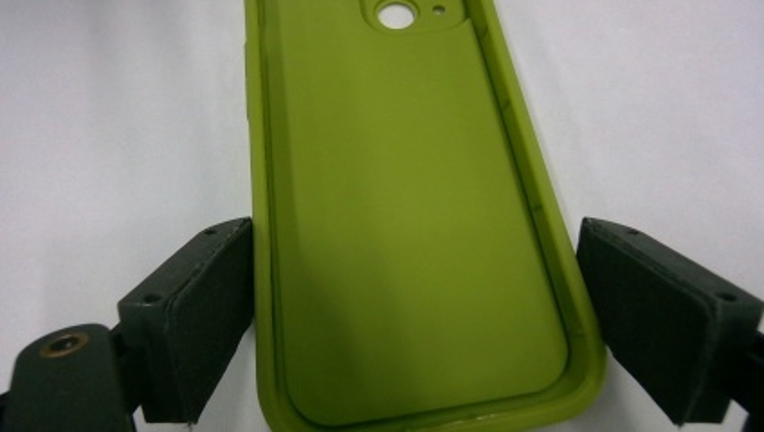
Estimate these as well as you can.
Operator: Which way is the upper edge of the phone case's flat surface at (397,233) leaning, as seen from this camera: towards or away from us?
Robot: Away.
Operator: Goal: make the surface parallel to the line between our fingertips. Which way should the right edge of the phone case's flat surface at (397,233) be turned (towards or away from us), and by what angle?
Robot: Turn it towards us by 2°.
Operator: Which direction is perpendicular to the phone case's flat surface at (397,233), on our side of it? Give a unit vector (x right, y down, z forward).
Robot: x=0.05, y=-0.33, z=-0.94
